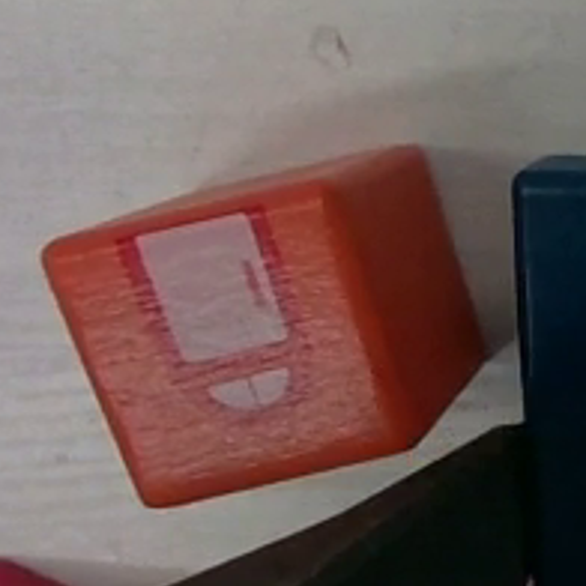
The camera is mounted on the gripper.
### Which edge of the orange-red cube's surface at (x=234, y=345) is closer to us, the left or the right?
the right edge

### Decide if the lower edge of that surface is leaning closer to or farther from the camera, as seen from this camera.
farther from the camera

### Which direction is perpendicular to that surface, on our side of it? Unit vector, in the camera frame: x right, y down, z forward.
x=-0.38, y=0.23, z=-0.89

